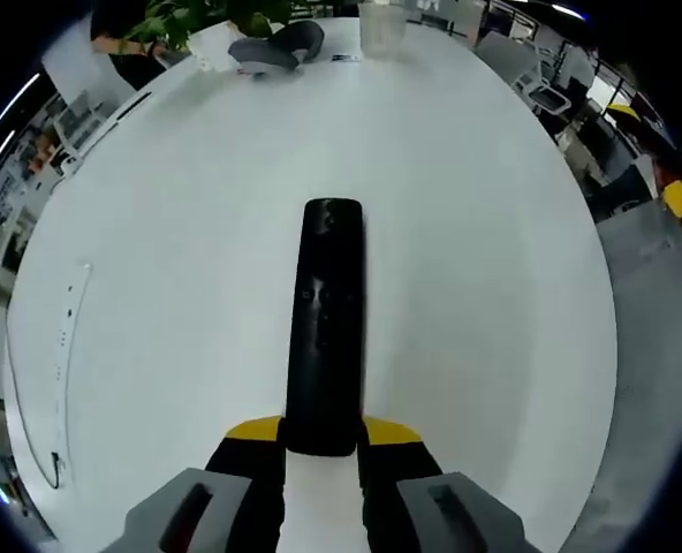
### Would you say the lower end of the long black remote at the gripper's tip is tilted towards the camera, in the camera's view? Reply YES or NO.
YES

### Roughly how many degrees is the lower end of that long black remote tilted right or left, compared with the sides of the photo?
Left by 4 deg.

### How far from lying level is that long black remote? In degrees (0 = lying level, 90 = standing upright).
3 deg.

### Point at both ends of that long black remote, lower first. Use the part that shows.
(320,455) and (336,198)

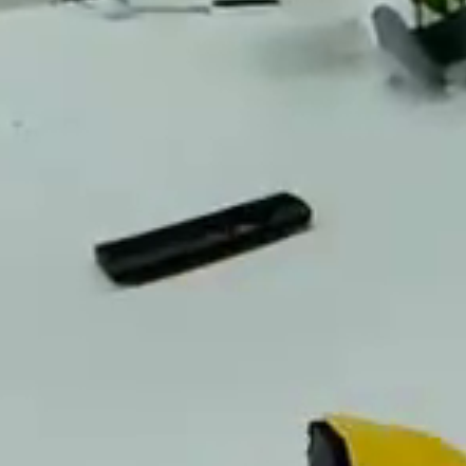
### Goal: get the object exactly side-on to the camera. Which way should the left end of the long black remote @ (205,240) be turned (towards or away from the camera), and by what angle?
Turn it away from the camera by 26 deg.

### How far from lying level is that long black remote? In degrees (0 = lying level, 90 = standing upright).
0 deg.

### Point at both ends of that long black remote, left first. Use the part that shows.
(99,270) and (309,207)

